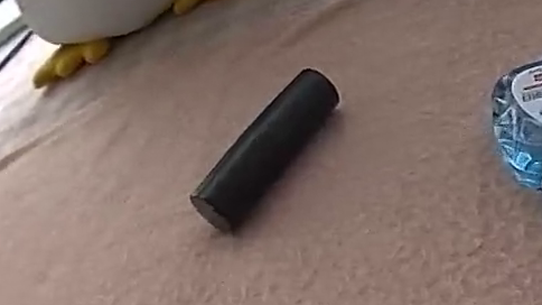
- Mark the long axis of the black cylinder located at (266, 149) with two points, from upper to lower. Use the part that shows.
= (328, 79) and (209, 223)
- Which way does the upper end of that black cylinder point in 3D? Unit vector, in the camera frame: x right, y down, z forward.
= [0.61, -0.72, 0.32]
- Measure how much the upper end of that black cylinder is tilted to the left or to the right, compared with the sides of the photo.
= 40 deg to the right
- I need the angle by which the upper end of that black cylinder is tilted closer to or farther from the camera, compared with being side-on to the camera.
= 19 deg farther from the camera
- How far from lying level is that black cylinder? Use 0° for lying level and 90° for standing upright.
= 2 deg
